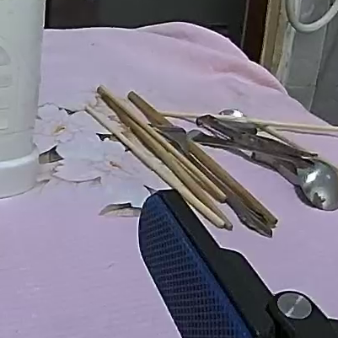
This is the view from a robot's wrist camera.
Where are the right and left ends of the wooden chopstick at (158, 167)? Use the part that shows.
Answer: (227, 231) and (87, 104)
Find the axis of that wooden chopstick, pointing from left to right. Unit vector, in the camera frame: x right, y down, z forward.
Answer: x=0.56, y=0.48, z=-0.68
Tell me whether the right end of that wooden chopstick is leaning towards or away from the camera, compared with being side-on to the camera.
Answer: towards
